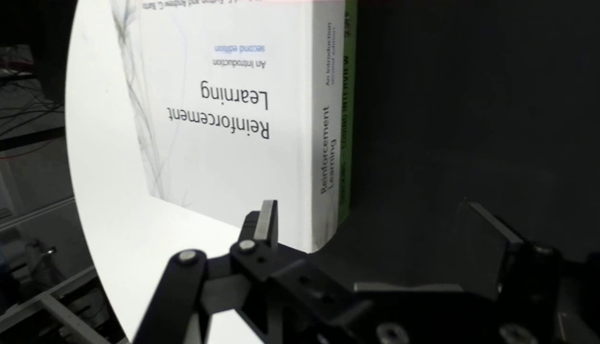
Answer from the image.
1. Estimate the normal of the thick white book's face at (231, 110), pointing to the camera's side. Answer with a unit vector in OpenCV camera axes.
[-0.53, 0.31, -0.79]
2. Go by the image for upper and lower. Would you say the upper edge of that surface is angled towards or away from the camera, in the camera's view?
Towards the camera.
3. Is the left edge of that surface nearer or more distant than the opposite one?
More distant.
